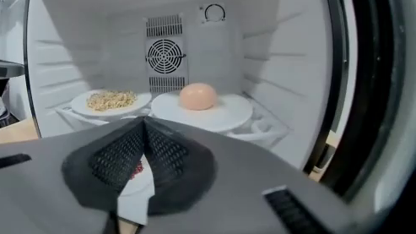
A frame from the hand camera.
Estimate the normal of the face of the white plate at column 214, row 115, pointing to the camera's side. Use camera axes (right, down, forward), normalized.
[0.10, -0.87, -0.48]

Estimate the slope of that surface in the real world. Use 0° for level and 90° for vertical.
4°

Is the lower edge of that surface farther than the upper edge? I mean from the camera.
no

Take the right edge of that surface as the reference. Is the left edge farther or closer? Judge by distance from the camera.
closer

